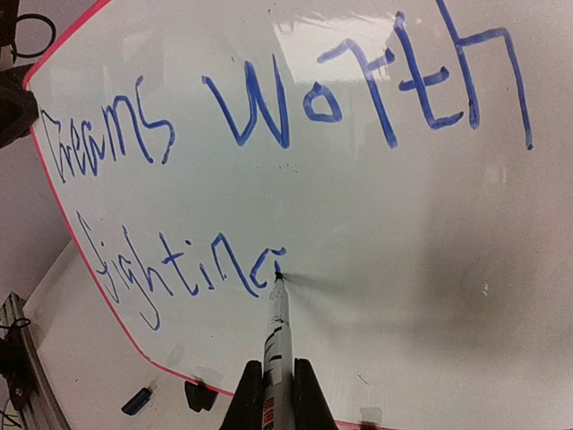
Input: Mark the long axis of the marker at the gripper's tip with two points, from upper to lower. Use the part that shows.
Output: <278, 271> and <278, 429>
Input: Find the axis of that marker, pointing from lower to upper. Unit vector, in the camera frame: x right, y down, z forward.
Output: x=-0.02, y=-0.26, z=0.96
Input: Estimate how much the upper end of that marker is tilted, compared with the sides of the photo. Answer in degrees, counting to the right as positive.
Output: 0
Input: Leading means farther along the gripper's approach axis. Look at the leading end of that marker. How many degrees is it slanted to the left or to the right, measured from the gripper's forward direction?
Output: 0 degrees
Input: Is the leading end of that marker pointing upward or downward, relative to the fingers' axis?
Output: down
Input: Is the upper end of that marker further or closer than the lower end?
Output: further
